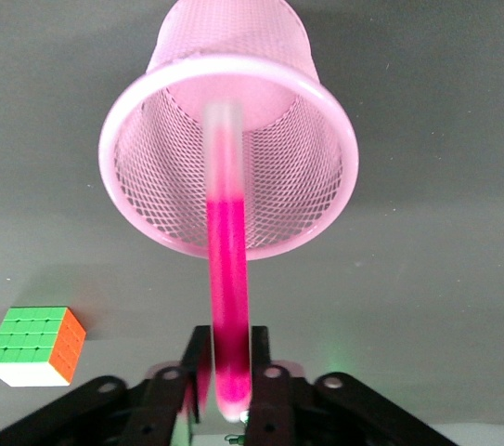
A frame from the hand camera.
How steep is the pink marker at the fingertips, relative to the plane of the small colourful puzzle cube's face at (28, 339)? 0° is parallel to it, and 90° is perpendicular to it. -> 51 degrees
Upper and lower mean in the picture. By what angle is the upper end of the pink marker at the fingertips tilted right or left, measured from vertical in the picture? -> left by 2 degrees
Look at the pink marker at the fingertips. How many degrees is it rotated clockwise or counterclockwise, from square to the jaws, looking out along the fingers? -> counterclockwise by 1 degree
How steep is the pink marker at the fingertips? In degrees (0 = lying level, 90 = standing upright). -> 38 degrees
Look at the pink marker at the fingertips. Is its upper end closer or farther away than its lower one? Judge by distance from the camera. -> closer
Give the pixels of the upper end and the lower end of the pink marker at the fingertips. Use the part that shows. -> (221, 102) and (234, 421)
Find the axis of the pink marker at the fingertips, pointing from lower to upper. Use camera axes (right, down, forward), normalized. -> (-0.03, -0.99, -0.14)
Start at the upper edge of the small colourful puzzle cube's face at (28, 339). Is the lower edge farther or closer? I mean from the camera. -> closer
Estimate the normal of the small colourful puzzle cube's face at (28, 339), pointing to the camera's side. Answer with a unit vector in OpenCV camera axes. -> (0.02, -0.68, -0.73)
